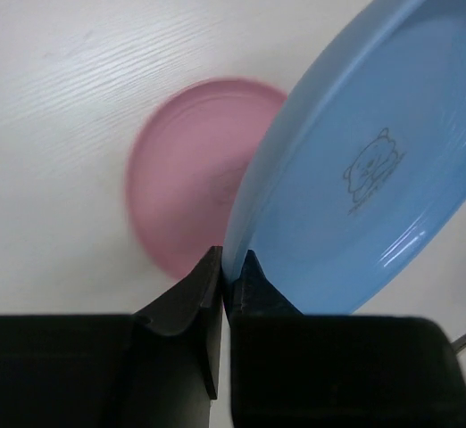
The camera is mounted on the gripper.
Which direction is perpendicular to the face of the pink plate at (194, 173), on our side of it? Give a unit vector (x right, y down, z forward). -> [0.26, 0.18, -0.95]
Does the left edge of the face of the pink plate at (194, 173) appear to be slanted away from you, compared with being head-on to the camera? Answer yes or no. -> No
